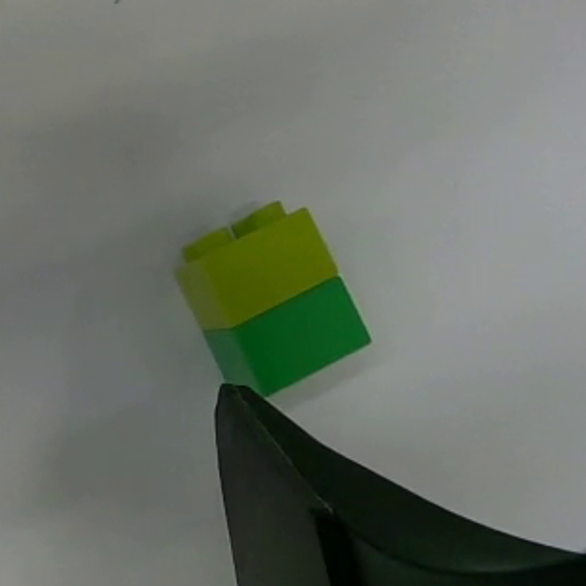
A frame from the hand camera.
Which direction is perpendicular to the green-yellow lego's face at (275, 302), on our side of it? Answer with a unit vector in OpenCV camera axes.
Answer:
[0.33, -0.08, -0.94]
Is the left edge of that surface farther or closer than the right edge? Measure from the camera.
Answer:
closer
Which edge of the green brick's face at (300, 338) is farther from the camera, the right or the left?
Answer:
the right edge
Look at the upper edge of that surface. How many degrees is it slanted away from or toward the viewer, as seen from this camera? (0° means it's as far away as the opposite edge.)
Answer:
0°
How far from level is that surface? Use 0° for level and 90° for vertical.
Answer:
1°
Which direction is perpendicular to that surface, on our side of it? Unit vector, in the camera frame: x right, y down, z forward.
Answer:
[0.35, -0.06, -0.93]
